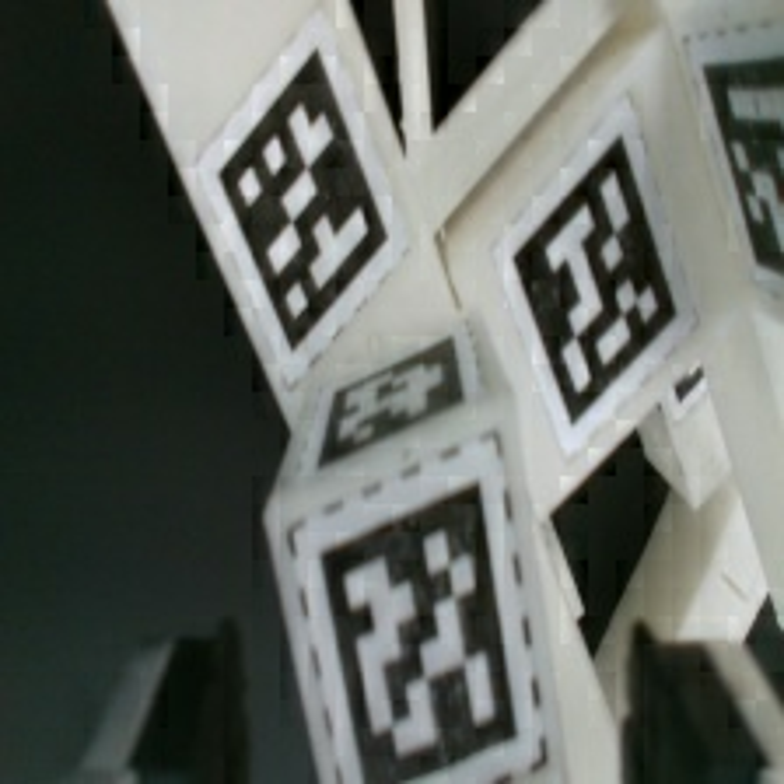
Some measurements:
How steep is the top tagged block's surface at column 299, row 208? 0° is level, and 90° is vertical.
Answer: 2 deg
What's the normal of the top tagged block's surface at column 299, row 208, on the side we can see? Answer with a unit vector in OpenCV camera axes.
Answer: [0.03, 0.28, -0.96]
